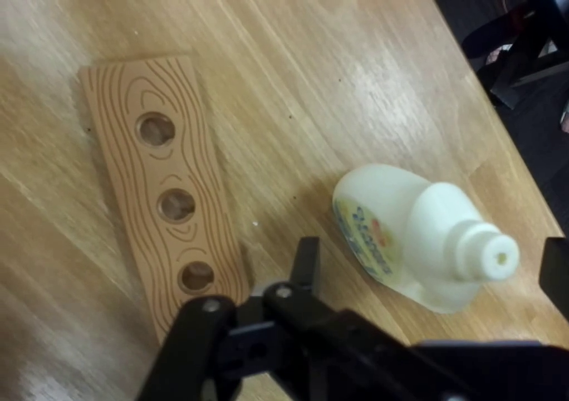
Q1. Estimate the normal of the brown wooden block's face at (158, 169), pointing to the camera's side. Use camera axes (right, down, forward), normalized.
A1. x=0.18, y=0.08, z=-0.98

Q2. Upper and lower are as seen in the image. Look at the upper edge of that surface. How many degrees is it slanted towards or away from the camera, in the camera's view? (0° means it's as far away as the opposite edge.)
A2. 1 degree towards

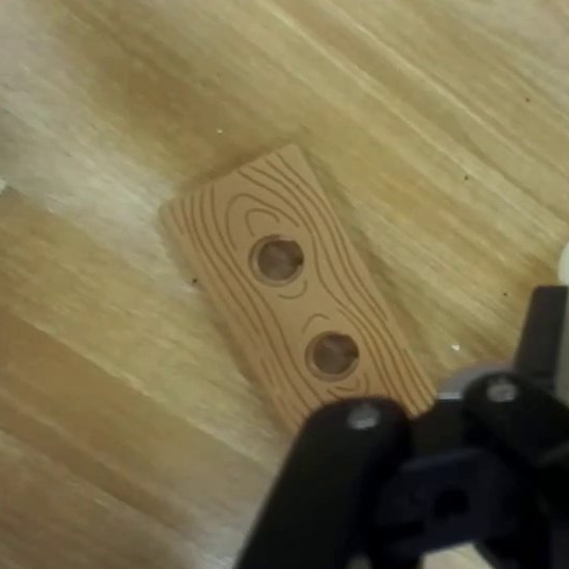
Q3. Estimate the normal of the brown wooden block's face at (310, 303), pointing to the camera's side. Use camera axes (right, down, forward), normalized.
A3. x=-0.21, y=0.11, z=-0.97

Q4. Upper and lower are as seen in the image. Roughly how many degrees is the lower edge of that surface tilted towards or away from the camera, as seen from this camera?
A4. 8 degrees away

